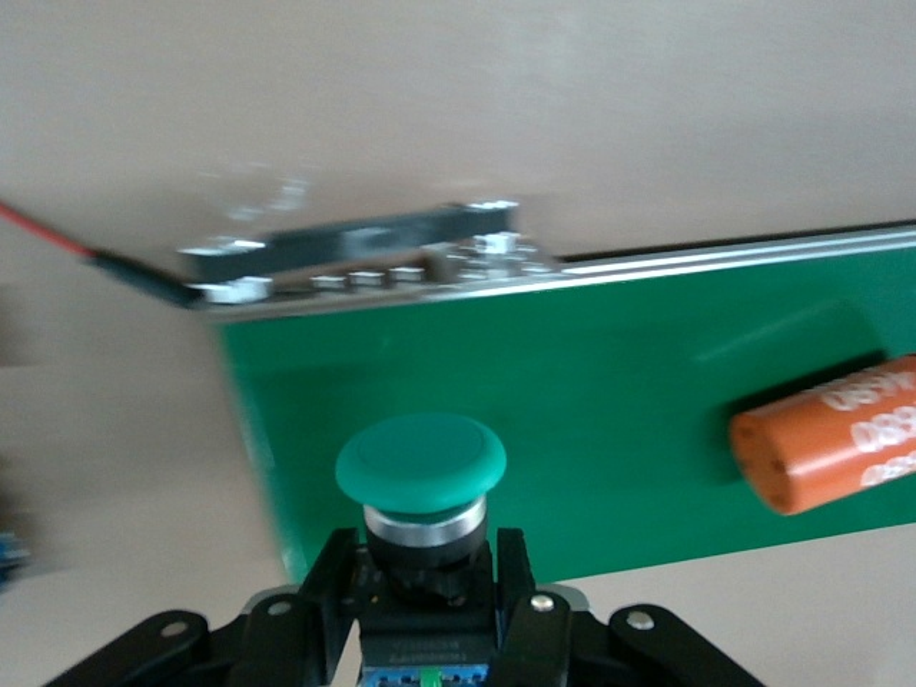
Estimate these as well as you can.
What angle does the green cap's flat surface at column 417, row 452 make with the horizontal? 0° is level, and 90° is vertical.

87 deg.

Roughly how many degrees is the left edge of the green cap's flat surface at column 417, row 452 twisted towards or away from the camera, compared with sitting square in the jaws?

2 deg away from the camera.

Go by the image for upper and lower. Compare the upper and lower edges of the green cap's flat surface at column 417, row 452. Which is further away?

The upper edge.

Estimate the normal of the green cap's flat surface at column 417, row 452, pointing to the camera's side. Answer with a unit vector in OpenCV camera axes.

[-0.05, -0.93, -0.35]

